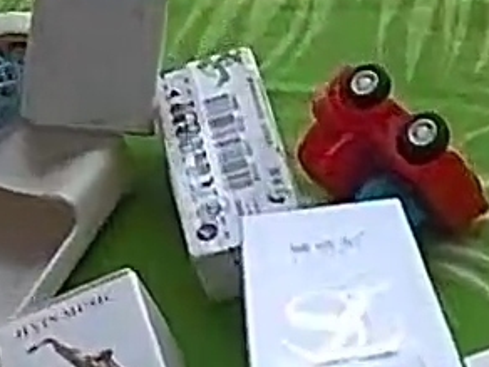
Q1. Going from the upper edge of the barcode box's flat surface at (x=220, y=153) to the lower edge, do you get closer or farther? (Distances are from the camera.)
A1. closer

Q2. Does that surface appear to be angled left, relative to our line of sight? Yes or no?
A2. yes

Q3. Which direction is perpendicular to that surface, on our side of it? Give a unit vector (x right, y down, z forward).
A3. (-0.18, -0.61, -0.77)

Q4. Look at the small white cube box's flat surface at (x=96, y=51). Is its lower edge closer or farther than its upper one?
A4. farther

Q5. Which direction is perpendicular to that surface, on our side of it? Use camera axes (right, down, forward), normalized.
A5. (0.22, 0.29, -0.93)

